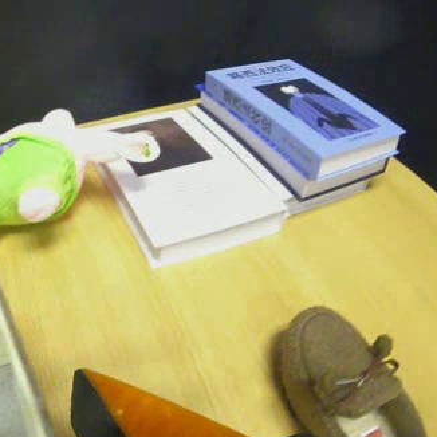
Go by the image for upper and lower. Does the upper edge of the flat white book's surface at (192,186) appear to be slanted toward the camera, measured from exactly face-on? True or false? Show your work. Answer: Normal (right, down, forward): [0.12, -0.74, -0.67]
Result: false
